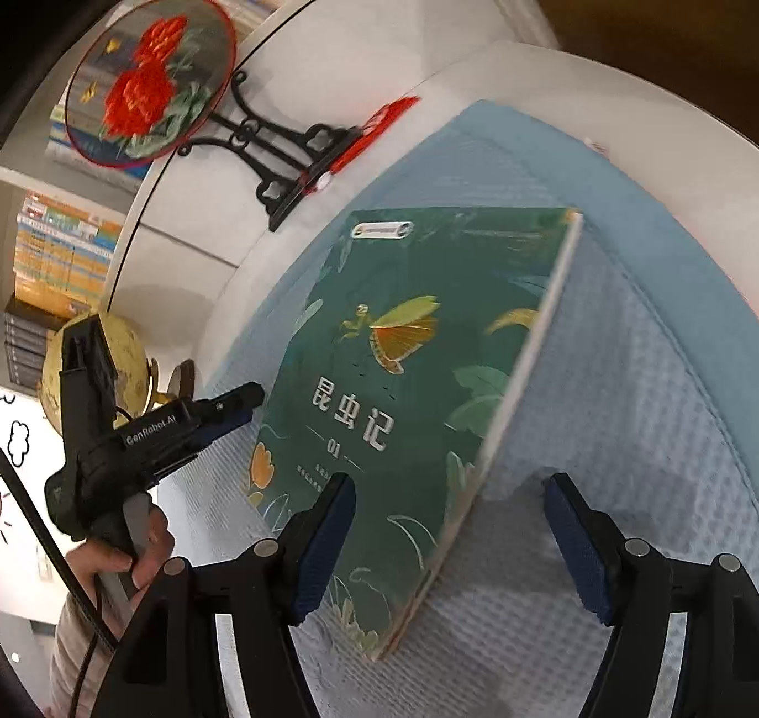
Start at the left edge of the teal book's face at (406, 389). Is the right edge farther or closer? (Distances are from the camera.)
closer
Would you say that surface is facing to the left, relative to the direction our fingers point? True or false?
true
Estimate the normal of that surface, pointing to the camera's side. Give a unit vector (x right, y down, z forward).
[-0.68, -0.28, -0.68]
